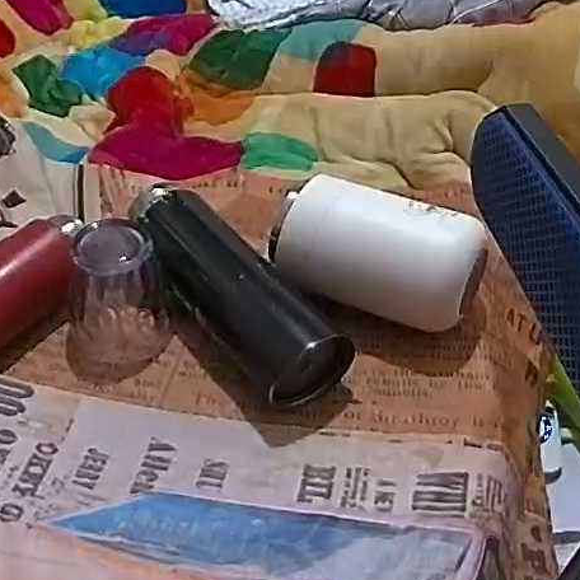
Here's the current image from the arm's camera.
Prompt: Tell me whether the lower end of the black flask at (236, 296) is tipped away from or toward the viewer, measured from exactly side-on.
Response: toward the viewer

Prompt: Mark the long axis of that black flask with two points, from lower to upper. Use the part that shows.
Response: (328, 396) and (146, 193)

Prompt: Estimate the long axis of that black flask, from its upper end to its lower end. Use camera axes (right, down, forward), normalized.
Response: [0.58, 0.60, -0.55]

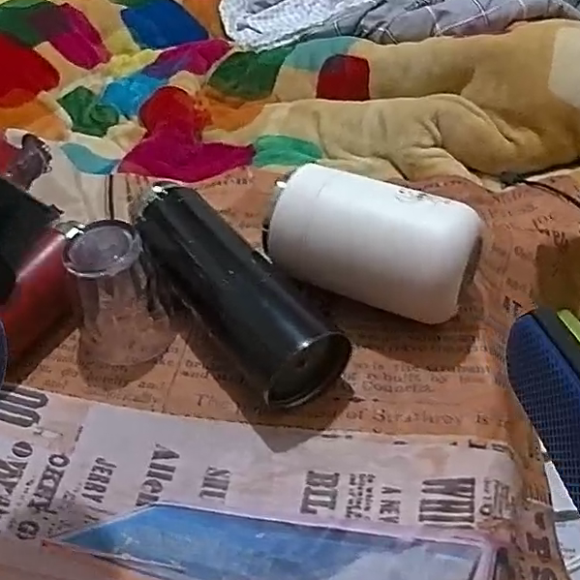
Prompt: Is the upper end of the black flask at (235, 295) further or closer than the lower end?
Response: further

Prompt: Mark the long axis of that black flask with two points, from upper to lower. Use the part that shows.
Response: (149, 194) and (323, 393)

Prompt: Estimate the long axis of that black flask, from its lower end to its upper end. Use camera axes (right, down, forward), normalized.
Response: [-0.58, -0.59, 0.57]

